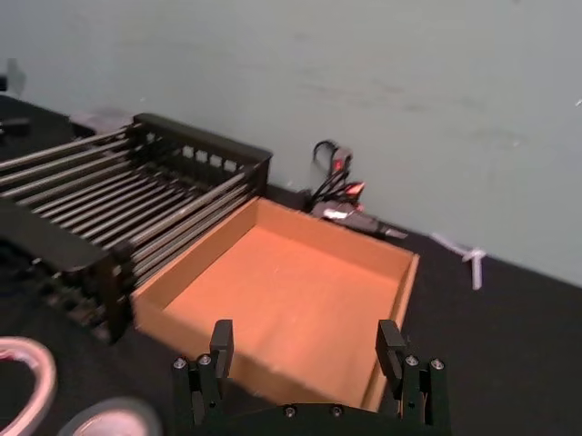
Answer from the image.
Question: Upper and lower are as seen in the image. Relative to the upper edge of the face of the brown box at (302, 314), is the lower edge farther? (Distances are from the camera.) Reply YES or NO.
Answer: NO

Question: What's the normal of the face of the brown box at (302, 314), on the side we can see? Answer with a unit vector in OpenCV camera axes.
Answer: [0.13, -0.84, -0.53]

